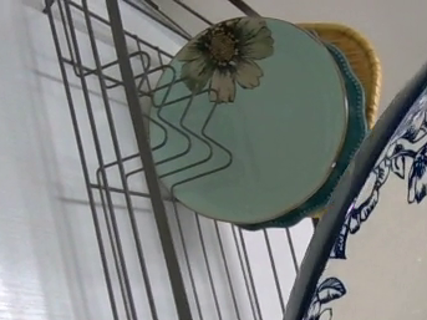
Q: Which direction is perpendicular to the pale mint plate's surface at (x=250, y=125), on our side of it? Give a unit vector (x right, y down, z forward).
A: (-0.33, -0.26, -0.91)
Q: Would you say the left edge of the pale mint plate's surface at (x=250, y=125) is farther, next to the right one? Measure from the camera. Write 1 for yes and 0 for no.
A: 1
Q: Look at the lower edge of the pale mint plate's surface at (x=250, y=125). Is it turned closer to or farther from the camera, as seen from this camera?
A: Closer.
